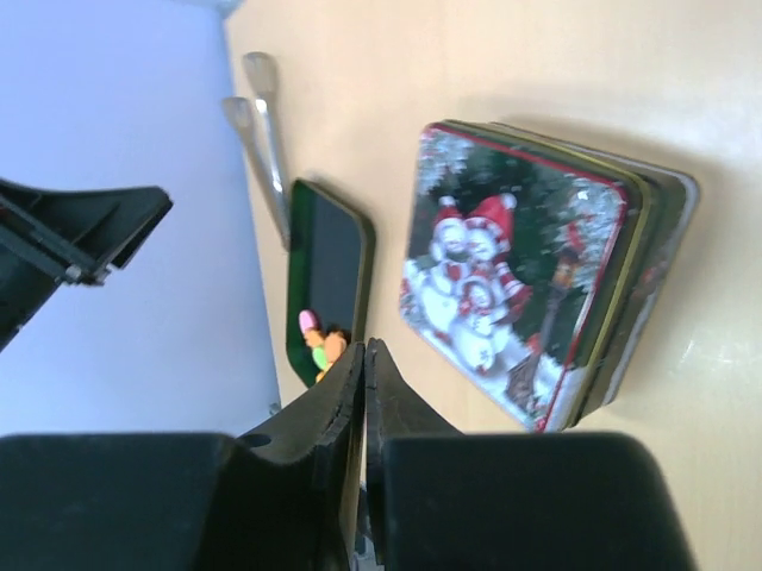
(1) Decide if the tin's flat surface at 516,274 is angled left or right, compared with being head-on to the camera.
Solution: Left
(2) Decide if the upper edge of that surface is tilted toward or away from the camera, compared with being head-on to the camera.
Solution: Toward
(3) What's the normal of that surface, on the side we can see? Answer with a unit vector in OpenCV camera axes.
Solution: [-0.82, 0.16, -0.54]
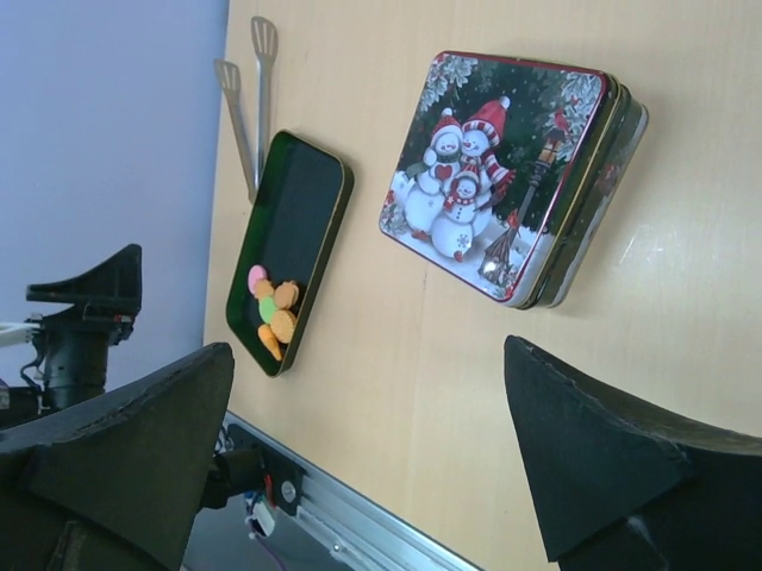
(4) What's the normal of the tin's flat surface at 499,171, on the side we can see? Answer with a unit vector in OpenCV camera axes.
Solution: [-0.73, -0.05, -0.68]
